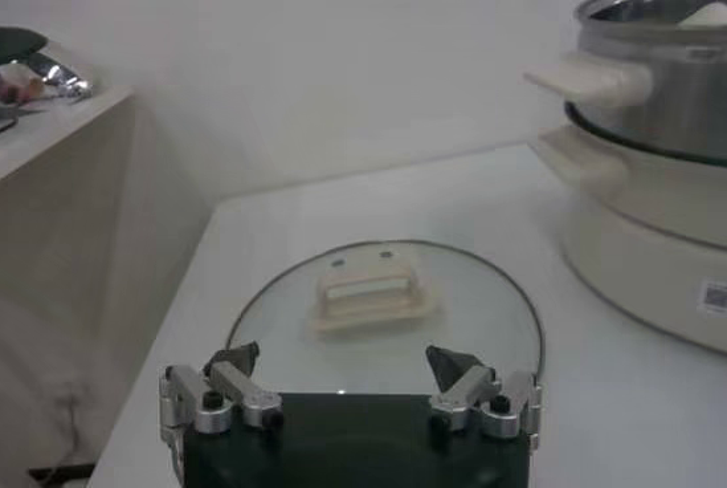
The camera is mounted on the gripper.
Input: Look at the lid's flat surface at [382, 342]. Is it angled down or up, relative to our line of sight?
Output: Up.
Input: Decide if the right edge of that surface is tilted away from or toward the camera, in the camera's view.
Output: Toward.
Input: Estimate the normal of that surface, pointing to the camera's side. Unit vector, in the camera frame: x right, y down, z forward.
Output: x=-0.16, y=-0.81, z=-0.56
